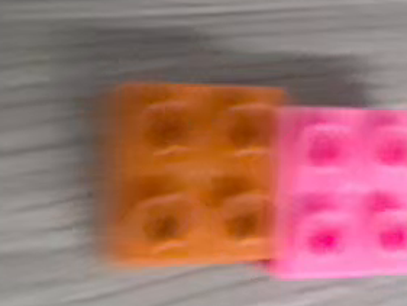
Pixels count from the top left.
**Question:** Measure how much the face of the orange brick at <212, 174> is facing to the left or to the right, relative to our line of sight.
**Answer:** To the right by 9°.

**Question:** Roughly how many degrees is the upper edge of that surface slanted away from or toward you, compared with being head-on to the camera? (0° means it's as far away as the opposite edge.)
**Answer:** Away from me by 2°.

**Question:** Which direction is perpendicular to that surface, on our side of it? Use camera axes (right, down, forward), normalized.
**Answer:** (0.16, -0.05, -0.99)

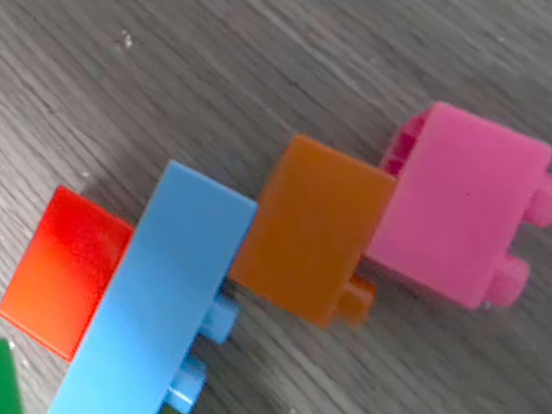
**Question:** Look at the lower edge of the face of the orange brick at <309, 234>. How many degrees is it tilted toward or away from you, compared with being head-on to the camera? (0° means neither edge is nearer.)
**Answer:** 0°.

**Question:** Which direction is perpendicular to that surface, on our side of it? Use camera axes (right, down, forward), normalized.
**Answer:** (0.04, -0.03, -1.00)

